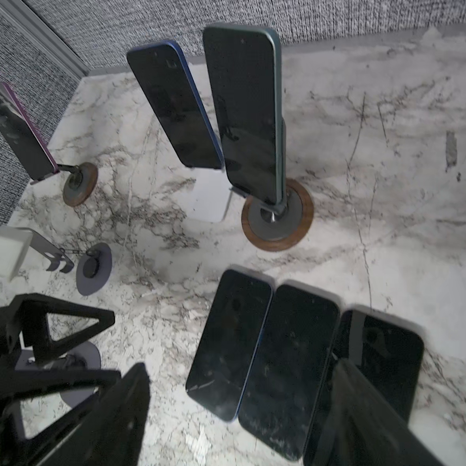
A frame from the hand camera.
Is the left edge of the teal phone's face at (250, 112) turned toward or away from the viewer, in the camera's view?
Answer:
away
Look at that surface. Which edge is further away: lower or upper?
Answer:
lower
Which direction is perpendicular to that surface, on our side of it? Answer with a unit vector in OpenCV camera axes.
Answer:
x=-0.65, y=0.64, z=-0.41
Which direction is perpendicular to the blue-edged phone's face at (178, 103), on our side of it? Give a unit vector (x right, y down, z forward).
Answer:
x=-0.41, y=0.78, z=-0.47
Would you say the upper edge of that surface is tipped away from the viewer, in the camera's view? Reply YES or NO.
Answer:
NO
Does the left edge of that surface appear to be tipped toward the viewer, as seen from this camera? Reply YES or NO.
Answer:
NO
